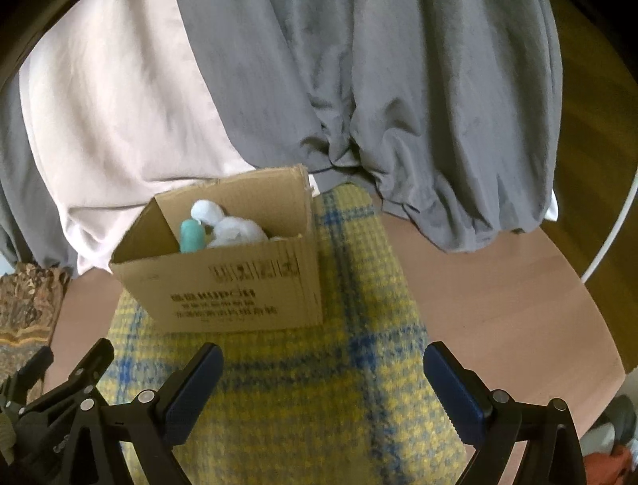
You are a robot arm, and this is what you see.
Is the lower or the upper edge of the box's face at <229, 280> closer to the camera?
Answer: upper
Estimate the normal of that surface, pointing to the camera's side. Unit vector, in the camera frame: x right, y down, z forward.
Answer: x=0.05, y=0.67, z=-0.74
